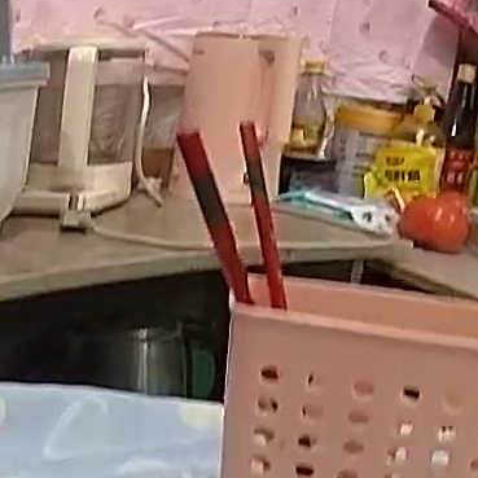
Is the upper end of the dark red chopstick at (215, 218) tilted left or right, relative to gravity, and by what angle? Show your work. Ends: upper (185, 130); lower (246, 306)
Axis, lower to upper (right, down, forward): [-0.28, -0.86, -0.44]
Up: [0.09, -0.97, -0.22]
Result: left by 22°
